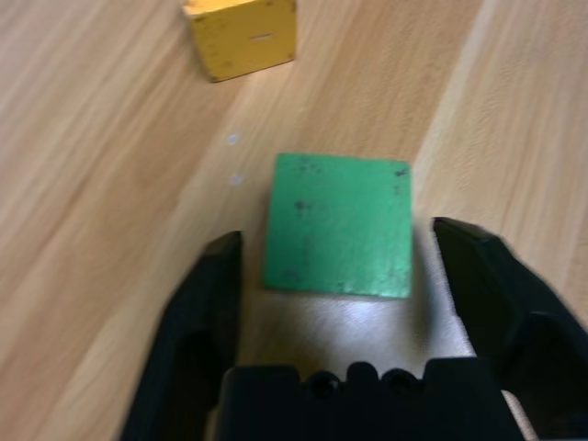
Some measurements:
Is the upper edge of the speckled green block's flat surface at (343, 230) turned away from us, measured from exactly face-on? Yep
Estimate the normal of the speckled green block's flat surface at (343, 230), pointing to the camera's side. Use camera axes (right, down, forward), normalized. x=-0.01, y=-0.24, z=-0.97
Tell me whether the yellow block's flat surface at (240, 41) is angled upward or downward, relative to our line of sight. Downward
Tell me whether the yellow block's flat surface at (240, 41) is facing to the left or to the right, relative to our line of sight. To the right
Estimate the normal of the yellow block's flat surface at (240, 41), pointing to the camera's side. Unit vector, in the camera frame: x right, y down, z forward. x=0.32, y=0.91, z=-0.26
